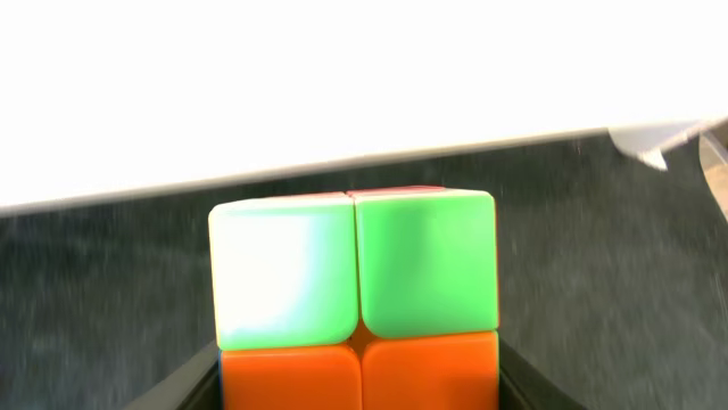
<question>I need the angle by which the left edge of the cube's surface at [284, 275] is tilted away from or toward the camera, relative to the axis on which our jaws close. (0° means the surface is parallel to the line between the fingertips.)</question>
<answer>1 degree toward</answer>
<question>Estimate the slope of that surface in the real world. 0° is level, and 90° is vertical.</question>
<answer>21 degrees</answer>
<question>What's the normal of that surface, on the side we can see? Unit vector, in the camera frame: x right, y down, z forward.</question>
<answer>x=0.01, y=0.01, z=-1.00</answer>
